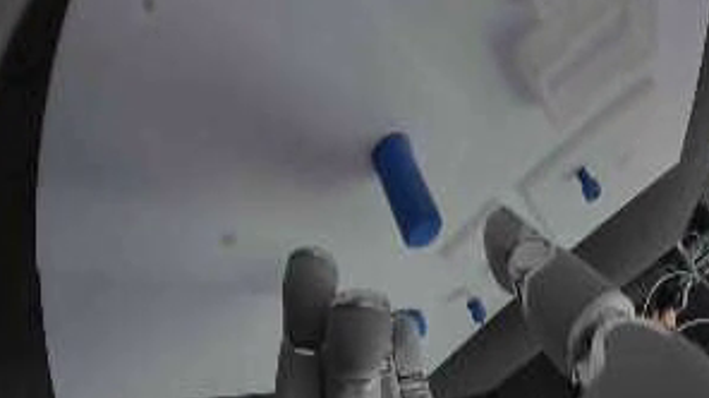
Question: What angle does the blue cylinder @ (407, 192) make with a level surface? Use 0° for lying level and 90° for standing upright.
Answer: 88°

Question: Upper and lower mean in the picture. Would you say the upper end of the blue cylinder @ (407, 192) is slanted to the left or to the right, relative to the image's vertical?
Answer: left

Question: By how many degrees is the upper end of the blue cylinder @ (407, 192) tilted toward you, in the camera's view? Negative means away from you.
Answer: -38

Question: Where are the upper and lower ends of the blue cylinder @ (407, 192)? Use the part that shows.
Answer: (384, 137) and (429, 246)

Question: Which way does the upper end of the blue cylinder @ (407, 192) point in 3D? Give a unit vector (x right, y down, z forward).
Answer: (-0.29, -0.70, 0.65)

